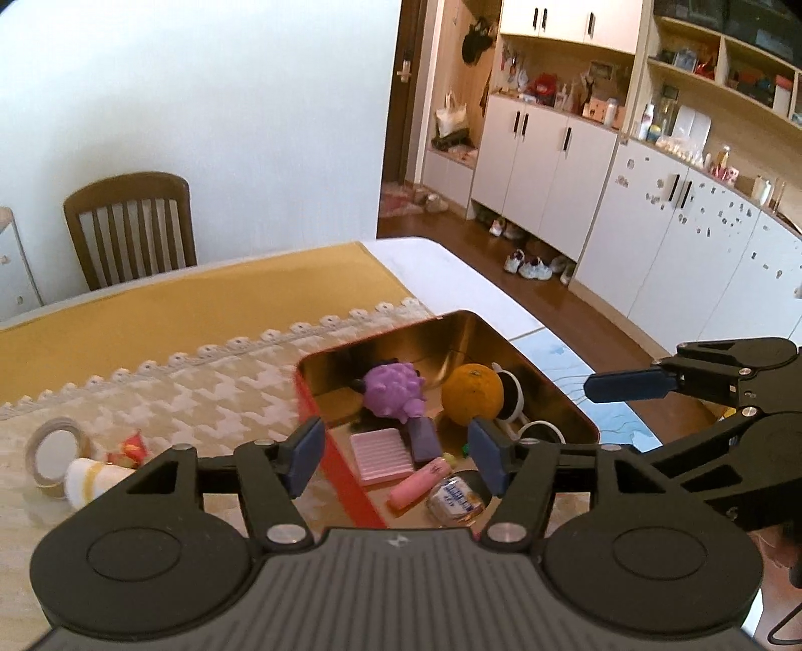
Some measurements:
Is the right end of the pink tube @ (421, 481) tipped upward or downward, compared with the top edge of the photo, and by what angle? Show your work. Ends: right (453, 456); left (389, 505)
Result: 37 degrees up.
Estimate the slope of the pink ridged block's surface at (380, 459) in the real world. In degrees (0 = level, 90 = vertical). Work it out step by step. Normal (right, down, forward): (0.12, -0.79, -0.60)
Up: (0.12, -0.78, -0.62)
Result: 1 degree.
